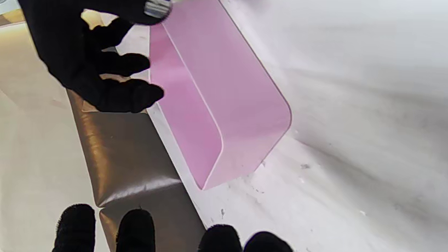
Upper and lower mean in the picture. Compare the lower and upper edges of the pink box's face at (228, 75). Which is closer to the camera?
Lower
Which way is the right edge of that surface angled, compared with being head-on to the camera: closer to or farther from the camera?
Farther
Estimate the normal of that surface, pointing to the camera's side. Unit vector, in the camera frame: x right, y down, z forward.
[0.25, -0.53, -0.81]
